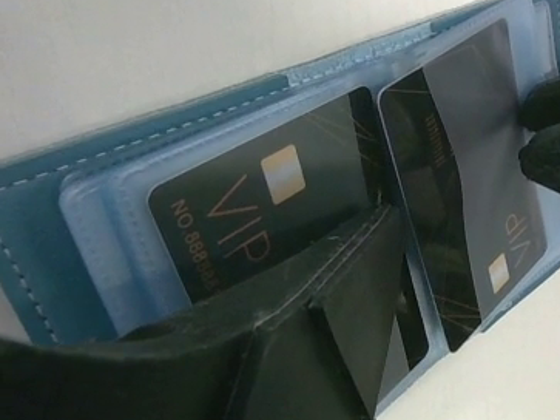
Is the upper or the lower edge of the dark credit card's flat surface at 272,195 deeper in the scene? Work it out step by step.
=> Normal (right, down, forward): [0.50, 0.27, -0.82]
Result: lower
